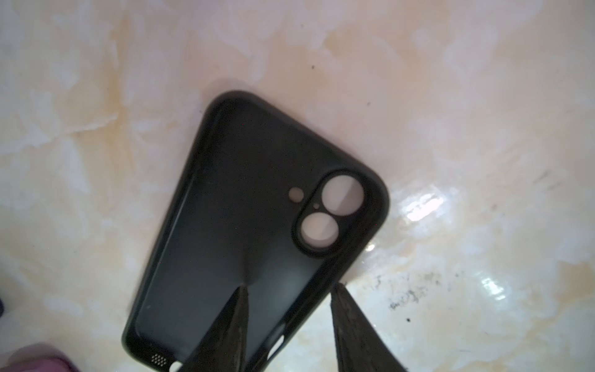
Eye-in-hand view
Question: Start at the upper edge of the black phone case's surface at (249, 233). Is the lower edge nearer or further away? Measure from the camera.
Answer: further away

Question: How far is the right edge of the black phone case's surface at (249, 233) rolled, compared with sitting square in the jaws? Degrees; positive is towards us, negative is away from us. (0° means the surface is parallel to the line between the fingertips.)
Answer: 7

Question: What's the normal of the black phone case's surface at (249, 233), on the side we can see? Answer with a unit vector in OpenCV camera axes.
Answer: x=-0.07, y=0.34, z=-0.94

